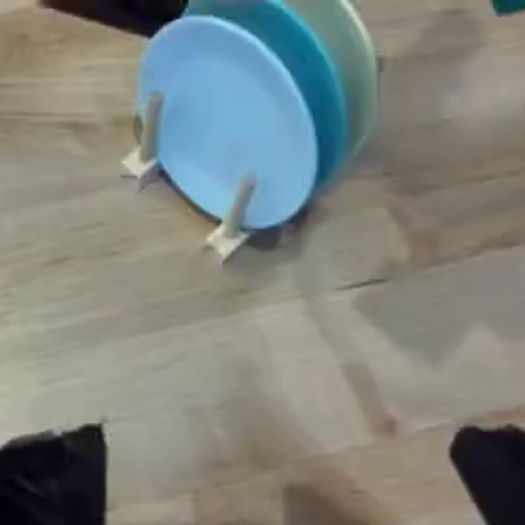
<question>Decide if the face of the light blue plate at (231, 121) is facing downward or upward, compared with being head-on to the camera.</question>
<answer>downward</answer>
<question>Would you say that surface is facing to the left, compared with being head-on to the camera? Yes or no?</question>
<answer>yes</answer>
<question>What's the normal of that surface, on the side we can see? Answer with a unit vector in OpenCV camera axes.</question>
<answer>(-0.56, 0.57, -0.60)</answer>
